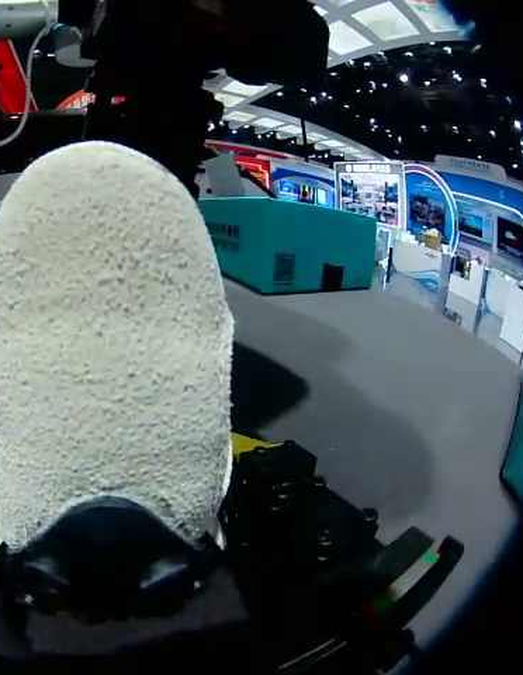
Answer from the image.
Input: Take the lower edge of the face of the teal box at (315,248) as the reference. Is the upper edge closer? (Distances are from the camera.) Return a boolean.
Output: true
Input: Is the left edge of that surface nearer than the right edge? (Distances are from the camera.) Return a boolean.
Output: true
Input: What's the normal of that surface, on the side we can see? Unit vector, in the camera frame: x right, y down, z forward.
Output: (0.54, 0.42, -0.73)
